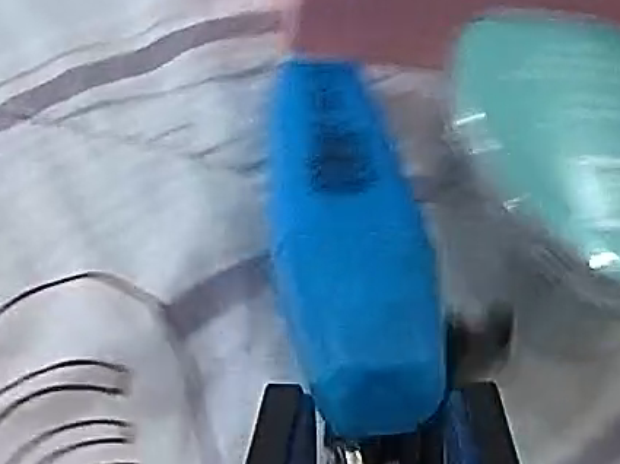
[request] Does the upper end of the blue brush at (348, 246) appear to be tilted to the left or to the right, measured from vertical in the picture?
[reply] To the left
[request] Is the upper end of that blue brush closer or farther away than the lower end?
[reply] Farther away
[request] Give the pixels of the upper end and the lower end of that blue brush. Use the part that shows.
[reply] (305, 55) and (393, 436)
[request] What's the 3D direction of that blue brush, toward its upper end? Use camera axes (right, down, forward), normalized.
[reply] (-0.12, -0.64, 0.76)
